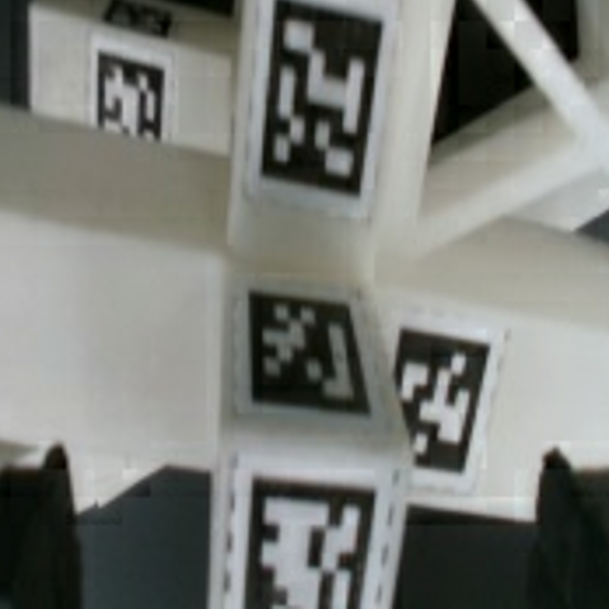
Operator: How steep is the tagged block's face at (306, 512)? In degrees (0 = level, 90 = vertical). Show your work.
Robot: Normal (right, down, forward): x=0.12, y=0.44, z=-0.89
Up: x=0.09, y=0.50, z=-0.86
Result: 4 degrees
